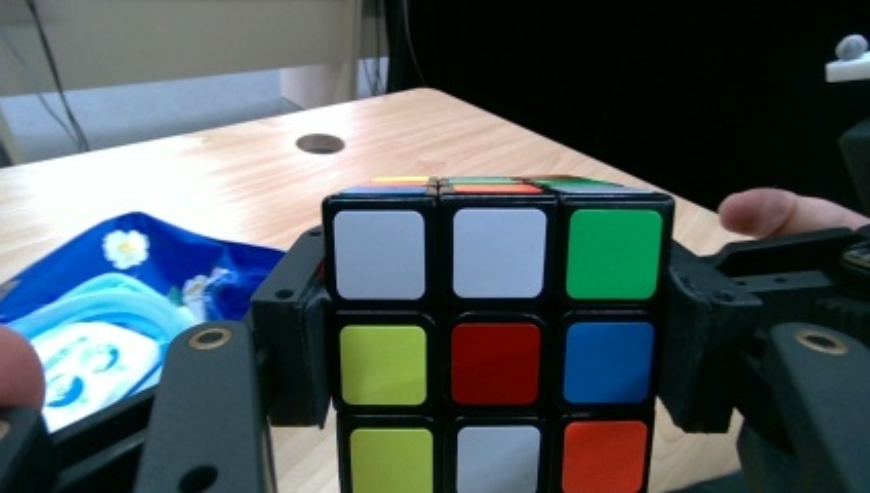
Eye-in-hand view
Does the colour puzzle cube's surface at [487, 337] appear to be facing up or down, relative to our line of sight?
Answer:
Down.
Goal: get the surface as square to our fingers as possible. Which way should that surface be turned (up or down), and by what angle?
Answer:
Turn it down by 9°.
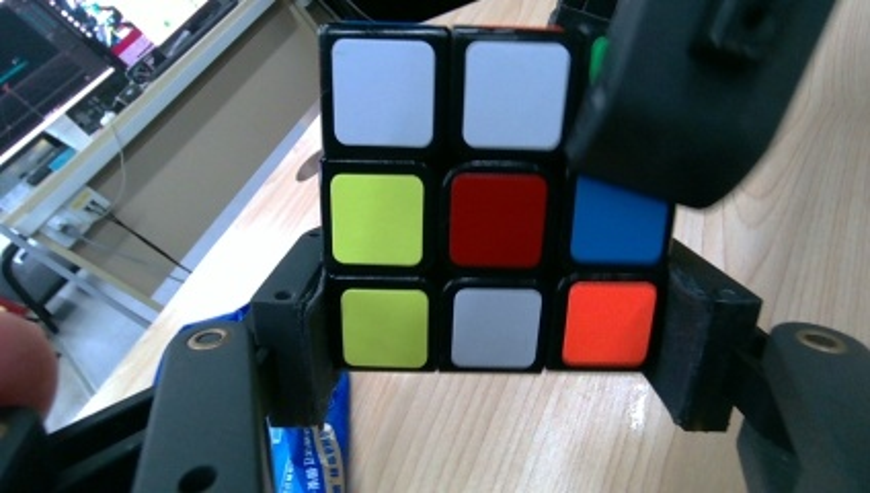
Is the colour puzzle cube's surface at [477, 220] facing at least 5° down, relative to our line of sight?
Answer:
Yes.
